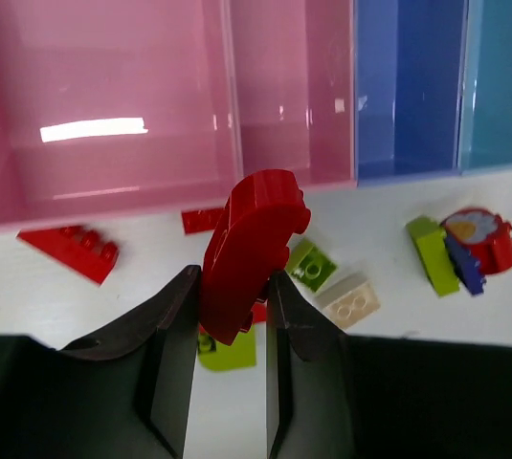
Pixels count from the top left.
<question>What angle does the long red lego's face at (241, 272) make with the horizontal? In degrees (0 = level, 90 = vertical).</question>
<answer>20°</answer>
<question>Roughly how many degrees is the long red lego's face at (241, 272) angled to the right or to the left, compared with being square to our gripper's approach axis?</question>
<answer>Right by 2°</answer>
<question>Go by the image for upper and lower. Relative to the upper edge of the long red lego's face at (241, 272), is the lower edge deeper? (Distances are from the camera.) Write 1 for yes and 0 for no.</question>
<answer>1</answer>
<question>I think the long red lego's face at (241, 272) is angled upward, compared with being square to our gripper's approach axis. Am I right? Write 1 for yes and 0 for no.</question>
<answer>1</answer>
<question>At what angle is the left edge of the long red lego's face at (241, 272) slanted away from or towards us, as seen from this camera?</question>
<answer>Towards by 1°</answer>
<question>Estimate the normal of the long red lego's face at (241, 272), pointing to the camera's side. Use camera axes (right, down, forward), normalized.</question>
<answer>x=0.05, y=0.54, z=-0.84</answer>
